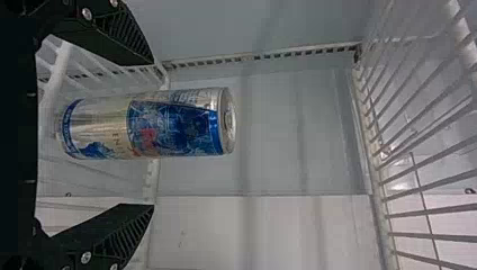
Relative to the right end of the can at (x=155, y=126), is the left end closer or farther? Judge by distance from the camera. farther
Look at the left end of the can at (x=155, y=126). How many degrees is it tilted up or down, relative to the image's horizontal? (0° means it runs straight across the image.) 3° down
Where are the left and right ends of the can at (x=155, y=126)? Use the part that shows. (x=56, y=132) and (x=235, y=121)
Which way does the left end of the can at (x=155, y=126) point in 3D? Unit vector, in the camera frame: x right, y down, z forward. [-0.98, 0.05, 0.19]
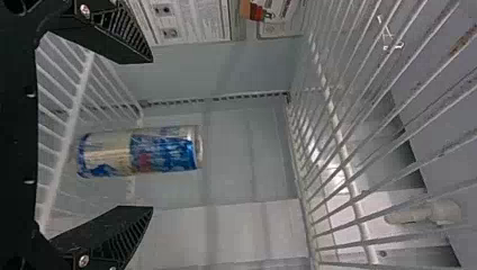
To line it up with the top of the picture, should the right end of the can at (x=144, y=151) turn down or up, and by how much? turn it 5° down
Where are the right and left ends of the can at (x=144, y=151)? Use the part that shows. (x=202, y=146) and (x=76, y=157)
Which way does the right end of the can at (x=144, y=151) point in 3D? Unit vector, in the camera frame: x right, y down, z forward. [1.00, -0.09, -0.02]
